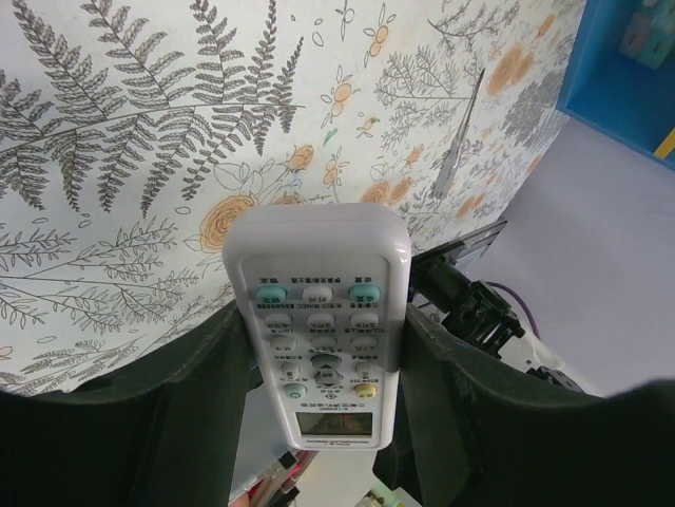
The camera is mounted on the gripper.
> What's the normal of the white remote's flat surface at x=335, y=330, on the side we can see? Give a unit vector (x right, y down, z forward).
[-0.02, 0.69, -0.72]
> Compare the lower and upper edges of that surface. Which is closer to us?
upper
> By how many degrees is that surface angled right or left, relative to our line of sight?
left by 2°
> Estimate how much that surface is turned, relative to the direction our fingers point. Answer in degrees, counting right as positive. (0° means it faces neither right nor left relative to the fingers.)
-2
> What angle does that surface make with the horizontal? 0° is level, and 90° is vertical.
45°
